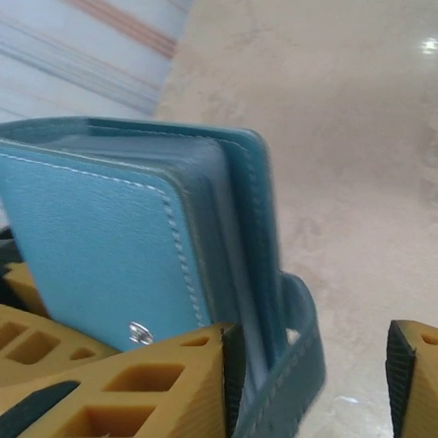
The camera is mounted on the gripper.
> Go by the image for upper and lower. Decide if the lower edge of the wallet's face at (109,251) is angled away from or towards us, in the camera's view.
away
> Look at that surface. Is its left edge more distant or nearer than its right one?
more distant
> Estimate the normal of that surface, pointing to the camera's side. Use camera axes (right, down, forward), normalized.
[-0.58, 0.49, -0.65]
